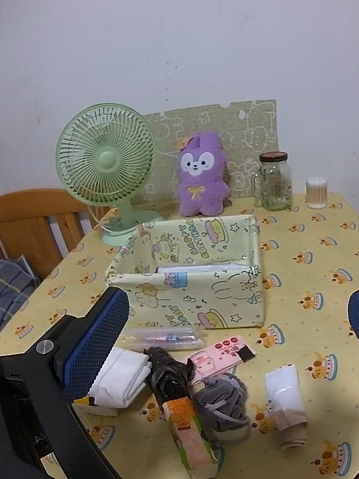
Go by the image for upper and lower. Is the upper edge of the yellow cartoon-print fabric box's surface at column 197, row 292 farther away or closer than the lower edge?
Closer

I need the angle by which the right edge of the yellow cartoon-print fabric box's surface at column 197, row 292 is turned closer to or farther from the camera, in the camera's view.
Closer by 11 deg

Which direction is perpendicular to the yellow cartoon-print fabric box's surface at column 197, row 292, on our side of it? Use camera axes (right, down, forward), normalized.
x=-0.21, y=0.51, z=-0.84

